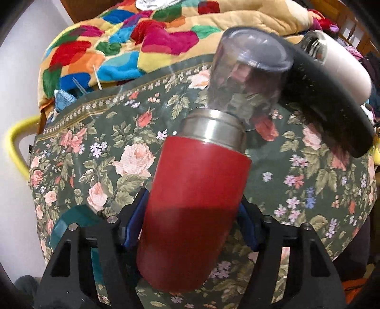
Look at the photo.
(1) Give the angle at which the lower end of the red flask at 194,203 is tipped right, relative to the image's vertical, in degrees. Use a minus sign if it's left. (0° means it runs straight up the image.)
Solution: -15
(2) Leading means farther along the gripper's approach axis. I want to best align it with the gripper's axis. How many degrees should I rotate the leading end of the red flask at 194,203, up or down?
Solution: turn it down by 68°
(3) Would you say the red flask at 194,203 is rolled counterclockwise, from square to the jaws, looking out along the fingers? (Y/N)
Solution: N
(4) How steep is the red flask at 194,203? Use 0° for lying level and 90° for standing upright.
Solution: 4°
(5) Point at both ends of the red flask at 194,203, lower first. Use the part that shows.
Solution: 167,292 and 217,110
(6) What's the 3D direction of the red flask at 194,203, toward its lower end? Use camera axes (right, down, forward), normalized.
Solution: [-0.25, 0.96, -0.11]
